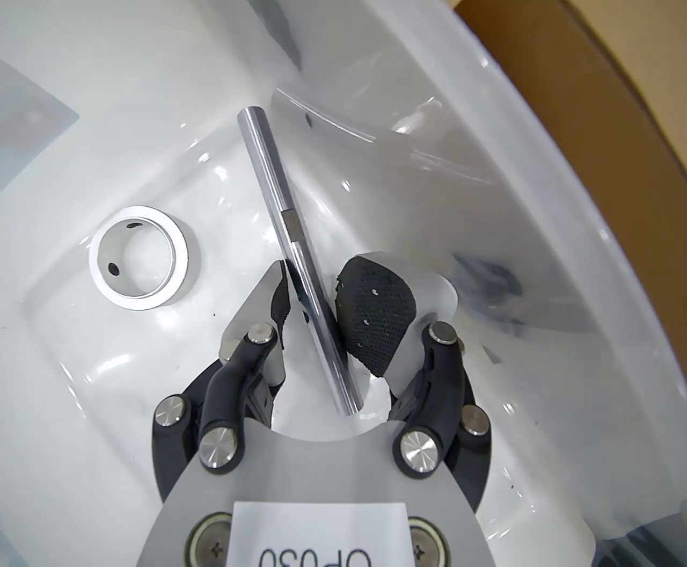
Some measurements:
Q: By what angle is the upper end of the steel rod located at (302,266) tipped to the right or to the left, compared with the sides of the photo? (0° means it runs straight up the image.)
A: Left by 19°.
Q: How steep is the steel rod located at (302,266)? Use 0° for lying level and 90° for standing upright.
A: 0°.
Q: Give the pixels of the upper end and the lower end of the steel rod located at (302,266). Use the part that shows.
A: (246,107) and (353,414)
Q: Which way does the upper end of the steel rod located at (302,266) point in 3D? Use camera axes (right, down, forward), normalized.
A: [-0.32, -0.94, -0.07]
